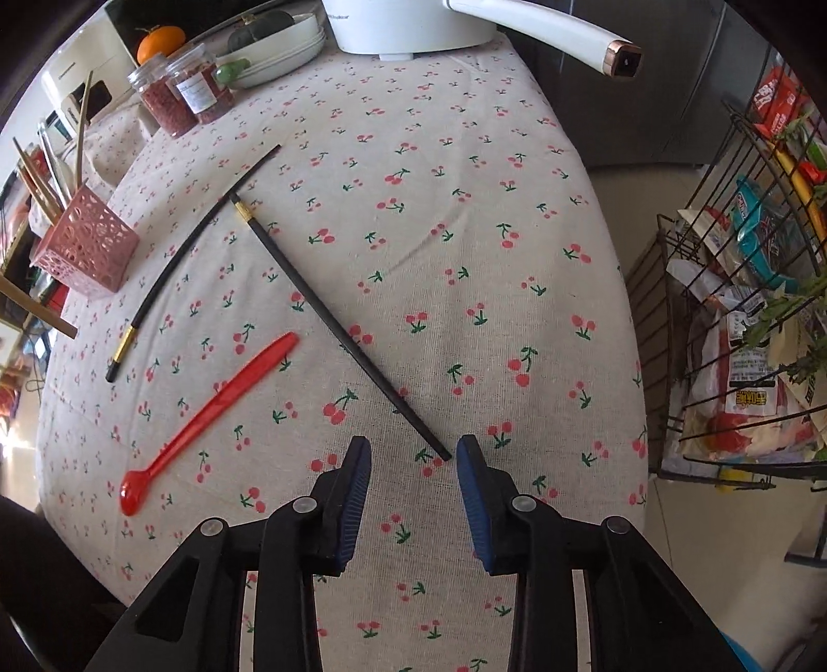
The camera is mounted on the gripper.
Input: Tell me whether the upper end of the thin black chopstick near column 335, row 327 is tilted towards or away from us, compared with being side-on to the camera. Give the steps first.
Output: Ends: upper column 229, row 192; lower column 449, row 459
Axis, lower to upper (right, down, forward): [-0.65, -0.68, 0.35]
Result: Away
